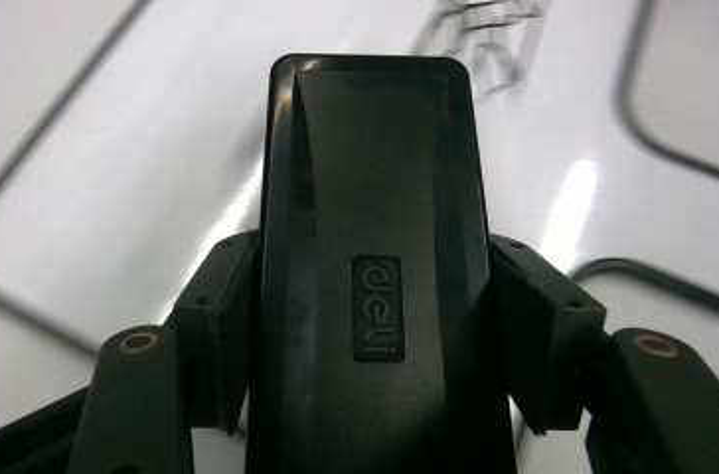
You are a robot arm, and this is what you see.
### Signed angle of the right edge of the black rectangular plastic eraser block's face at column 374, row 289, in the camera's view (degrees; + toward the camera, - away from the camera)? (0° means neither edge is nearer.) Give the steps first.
Normal (right, down, forward): x=0.10, y=-0.33, z=-0.94
Result: -8

